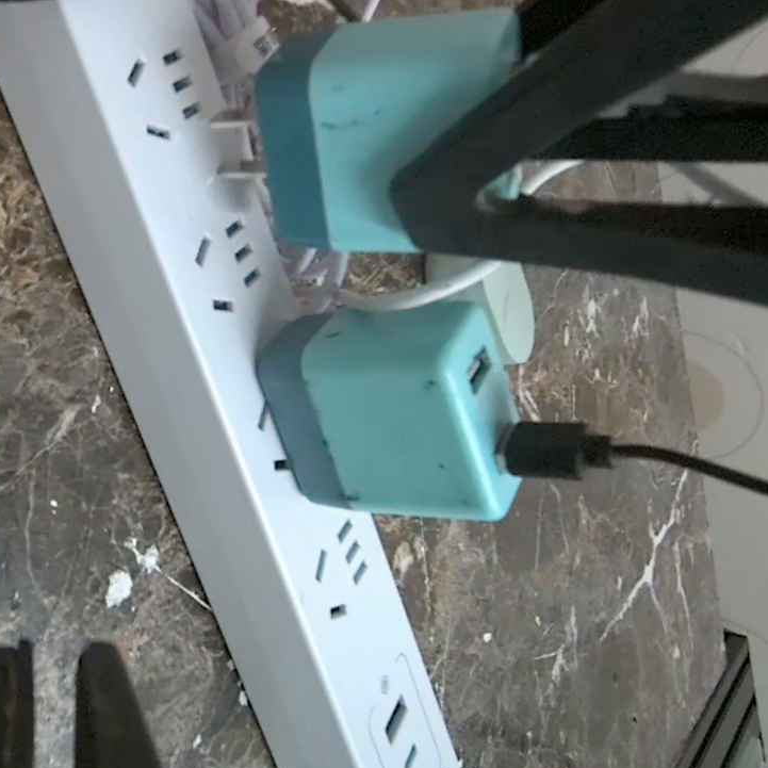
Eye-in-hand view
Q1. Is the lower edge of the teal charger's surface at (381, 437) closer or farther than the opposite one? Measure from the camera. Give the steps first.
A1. Normal (right, down, forward): x=-0.35, y=0.52, z=-0.78
Result: Farther

